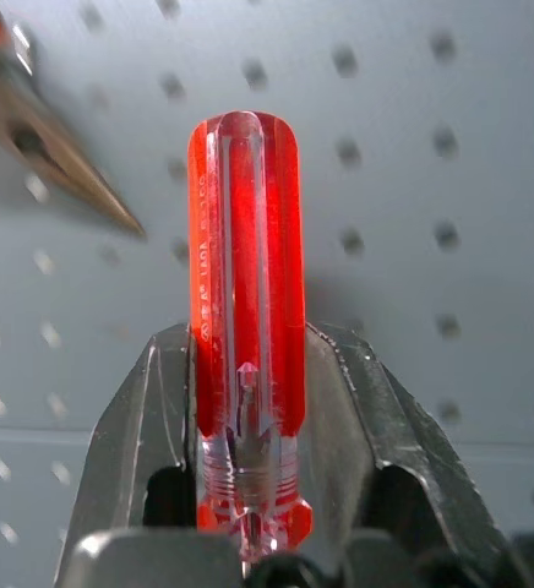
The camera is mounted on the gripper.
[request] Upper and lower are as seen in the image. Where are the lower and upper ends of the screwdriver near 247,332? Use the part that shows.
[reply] 250,567 and 243,111
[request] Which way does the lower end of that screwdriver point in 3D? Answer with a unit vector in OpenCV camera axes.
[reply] x=0.02, y=1.00, z=-0.02
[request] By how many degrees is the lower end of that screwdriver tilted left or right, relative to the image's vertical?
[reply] 1° right
